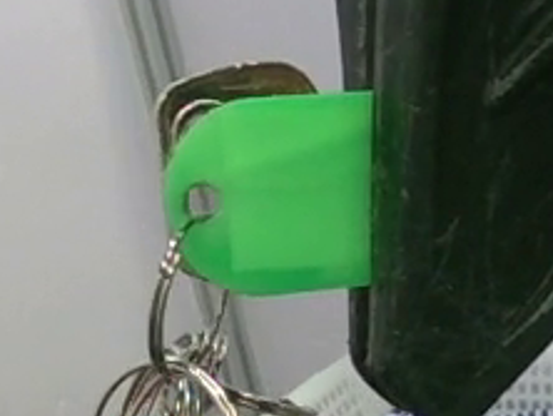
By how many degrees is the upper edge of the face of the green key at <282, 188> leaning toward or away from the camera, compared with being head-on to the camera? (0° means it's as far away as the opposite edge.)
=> 5 degrees away
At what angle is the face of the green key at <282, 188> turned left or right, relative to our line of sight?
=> 20 degrees right
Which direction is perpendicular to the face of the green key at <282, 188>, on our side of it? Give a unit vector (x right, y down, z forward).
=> (0.34, -0.07, -0.94)
